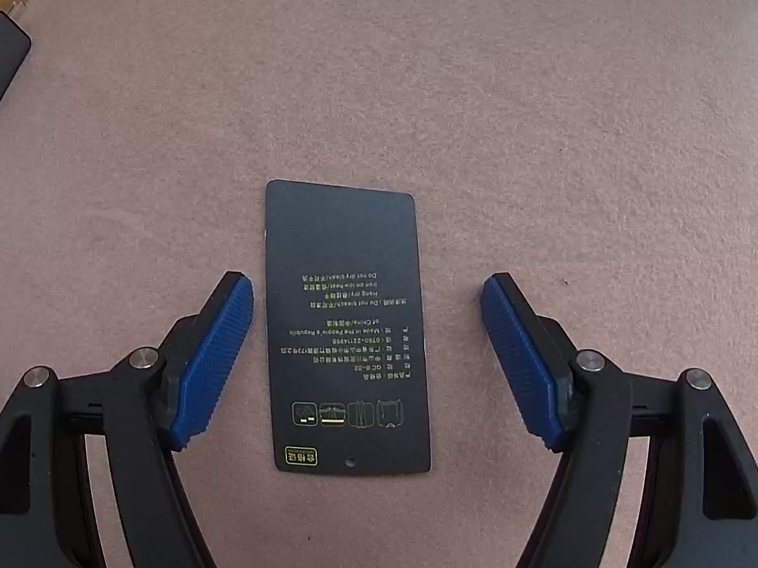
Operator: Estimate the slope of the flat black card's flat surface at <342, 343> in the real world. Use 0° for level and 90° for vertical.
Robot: 1°
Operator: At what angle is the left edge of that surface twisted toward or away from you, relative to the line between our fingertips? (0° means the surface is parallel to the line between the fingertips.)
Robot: away by 4°
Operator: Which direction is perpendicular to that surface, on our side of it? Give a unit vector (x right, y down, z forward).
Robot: (-0.03, -0.08, -1.00)
